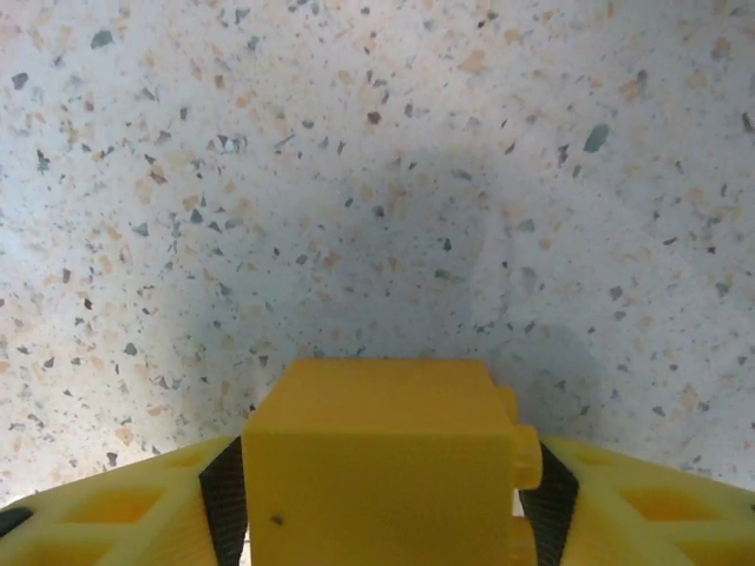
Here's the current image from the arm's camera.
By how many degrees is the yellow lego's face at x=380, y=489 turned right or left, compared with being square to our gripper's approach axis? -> 2° left
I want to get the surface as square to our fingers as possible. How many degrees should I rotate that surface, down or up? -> turn it 18° down
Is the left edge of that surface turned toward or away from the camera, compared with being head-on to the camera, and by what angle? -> 3° away
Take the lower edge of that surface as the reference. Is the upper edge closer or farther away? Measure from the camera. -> closer
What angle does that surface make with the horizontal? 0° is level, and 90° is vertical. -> 2°
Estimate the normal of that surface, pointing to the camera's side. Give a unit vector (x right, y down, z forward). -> (-0.04, 0.13, -0.99)
